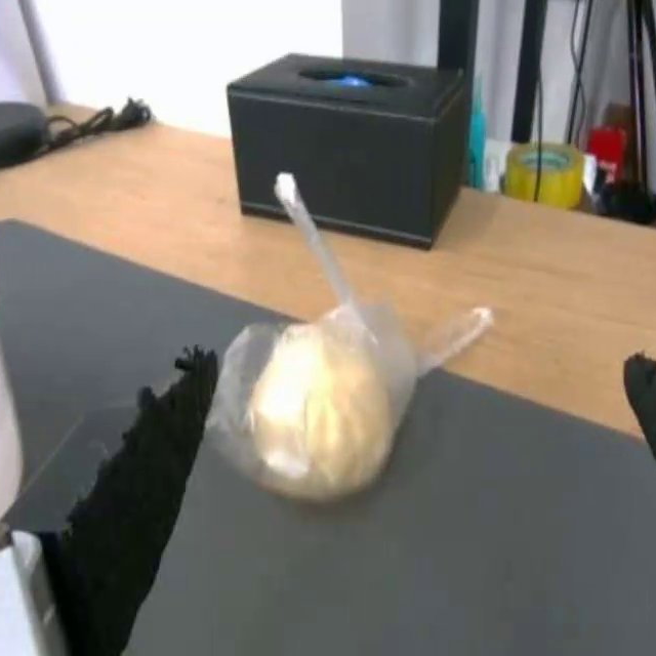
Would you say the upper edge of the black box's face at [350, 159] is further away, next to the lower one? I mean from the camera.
no
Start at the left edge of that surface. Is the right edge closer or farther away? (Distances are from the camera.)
closer
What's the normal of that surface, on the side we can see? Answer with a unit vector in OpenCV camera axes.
x=-0.40, y=0.52, z=-0.75
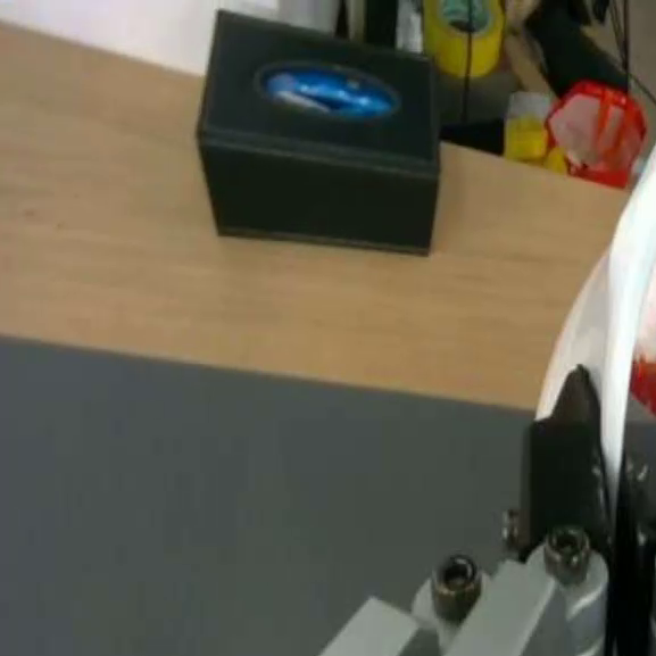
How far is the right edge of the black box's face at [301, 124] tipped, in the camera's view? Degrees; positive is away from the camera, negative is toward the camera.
-3
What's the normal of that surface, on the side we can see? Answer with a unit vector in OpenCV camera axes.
x=-0.04, y=-0.54, z=-0.84
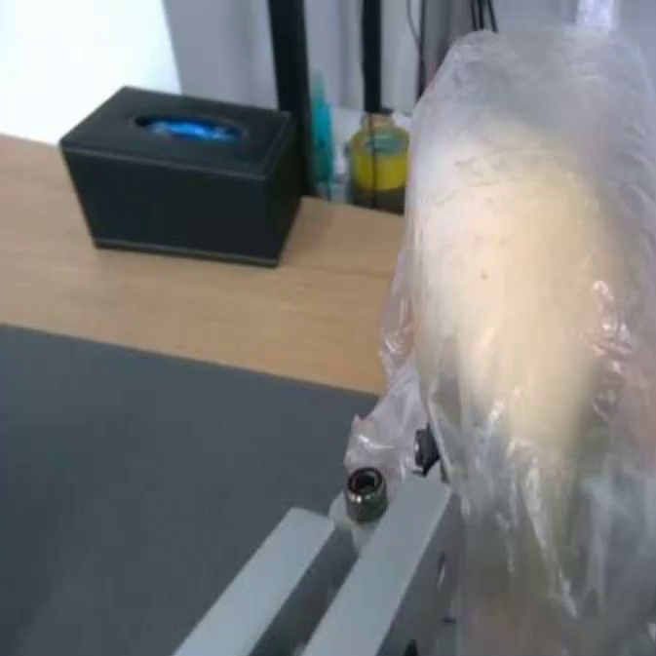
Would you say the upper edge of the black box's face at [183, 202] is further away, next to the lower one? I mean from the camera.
no
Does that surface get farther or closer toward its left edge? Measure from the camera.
farther
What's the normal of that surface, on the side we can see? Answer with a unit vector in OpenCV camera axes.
x=-0.18, y=0.66, z=-0.73
